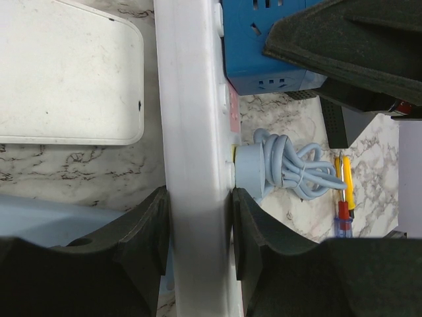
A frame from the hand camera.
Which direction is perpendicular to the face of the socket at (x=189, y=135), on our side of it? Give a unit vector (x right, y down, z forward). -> (-0.18, 0.02, -0.98)
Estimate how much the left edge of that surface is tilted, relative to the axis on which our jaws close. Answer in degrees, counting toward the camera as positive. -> -10
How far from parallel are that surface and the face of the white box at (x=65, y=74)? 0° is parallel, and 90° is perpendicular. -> 51 degrees
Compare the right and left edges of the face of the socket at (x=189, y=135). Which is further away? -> The left edge
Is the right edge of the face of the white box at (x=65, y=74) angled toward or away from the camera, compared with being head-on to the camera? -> Away from the camera
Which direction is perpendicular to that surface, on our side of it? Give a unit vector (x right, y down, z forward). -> (0.65, 0.01, -0.76)
